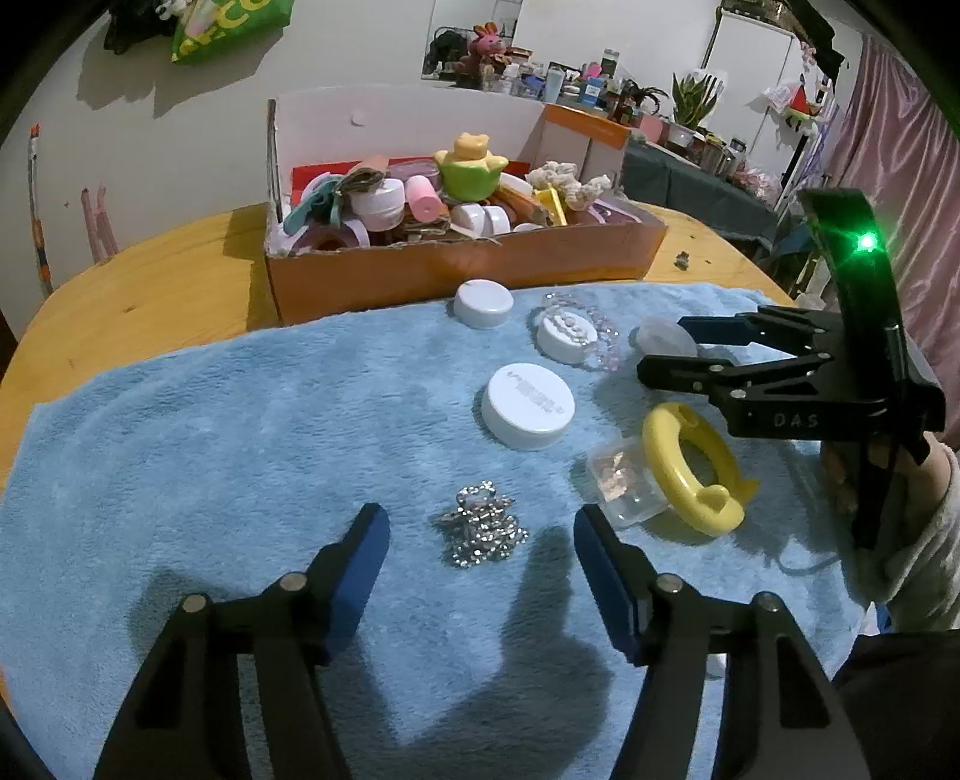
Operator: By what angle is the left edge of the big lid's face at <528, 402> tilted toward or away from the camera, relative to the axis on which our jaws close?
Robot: Toward by 8°.
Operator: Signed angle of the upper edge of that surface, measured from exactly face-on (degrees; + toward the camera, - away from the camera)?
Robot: -40
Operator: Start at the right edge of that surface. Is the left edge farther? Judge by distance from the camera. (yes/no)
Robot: No.
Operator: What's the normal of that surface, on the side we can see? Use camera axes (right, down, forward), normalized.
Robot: [0.15, -0.65, -0.75]
